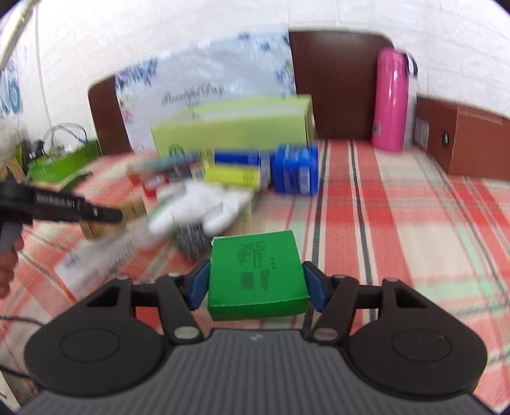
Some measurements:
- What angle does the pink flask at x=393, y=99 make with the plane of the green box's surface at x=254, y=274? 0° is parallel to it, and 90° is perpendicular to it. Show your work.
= Ends: upper x=397, y=49; lower x=384, y=150
Axis, lower to upper (right, down, forward): x=0.07, y=-0.90, z=-0.43
Other normal: x=-0.10, y=-0.84, z=-0.54
Result: 78°
